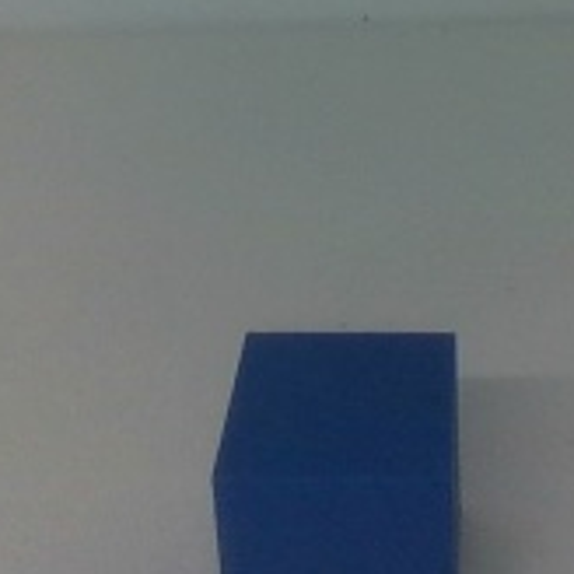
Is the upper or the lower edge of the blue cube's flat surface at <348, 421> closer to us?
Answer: the lower edge
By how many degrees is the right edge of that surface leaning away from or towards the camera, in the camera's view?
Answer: 6° towards the camera
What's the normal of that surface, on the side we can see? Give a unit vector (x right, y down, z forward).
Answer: [-0.09, -0.75, -0.66]
